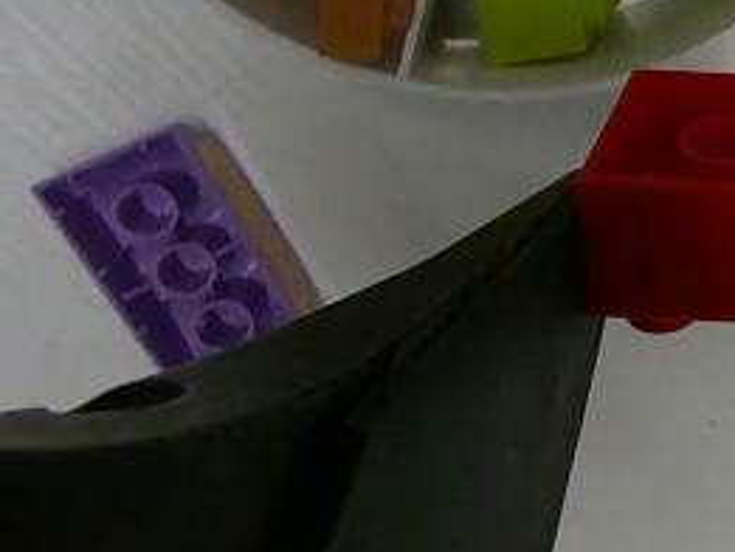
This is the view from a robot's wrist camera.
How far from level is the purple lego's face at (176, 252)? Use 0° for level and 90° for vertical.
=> 2°
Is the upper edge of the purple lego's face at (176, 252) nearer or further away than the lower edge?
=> nearer
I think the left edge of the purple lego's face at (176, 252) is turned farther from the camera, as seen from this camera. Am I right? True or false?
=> true
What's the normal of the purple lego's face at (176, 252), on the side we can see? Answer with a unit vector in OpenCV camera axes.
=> x=-0.15, y=0.34, z=-0.93
